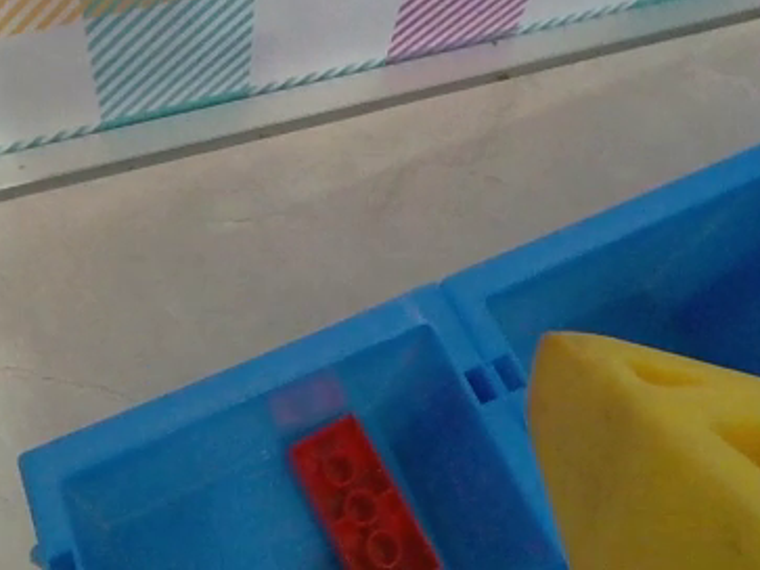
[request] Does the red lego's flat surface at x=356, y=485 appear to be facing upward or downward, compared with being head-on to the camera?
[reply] Upward.
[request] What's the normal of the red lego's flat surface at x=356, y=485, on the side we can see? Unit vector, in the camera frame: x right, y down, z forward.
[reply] (0.00, -0.37, -0.93)
